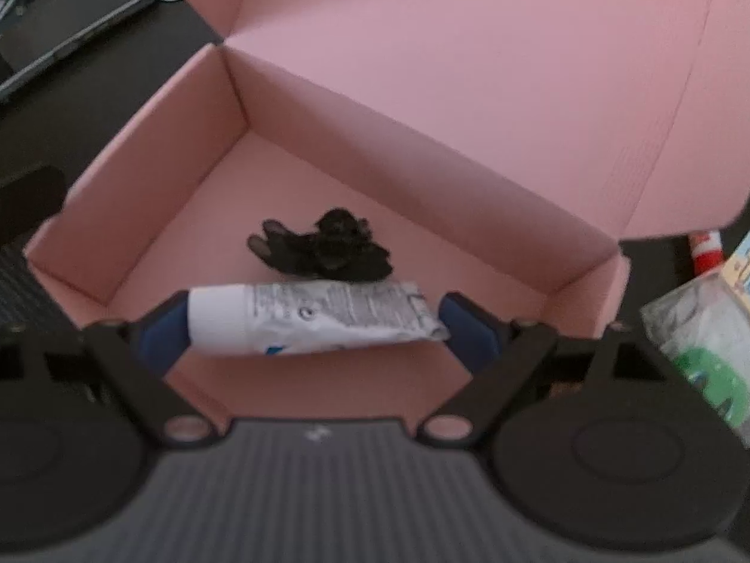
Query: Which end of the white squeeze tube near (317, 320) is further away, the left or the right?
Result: Right
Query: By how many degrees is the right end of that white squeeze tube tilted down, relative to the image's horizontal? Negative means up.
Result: -4
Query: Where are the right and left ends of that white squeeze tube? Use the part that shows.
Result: (447, 307) and (187, 325)
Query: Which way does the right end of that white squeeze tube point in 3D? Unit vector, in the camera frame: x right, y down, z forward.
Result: x=0.96, y=-0.07, z=0.27
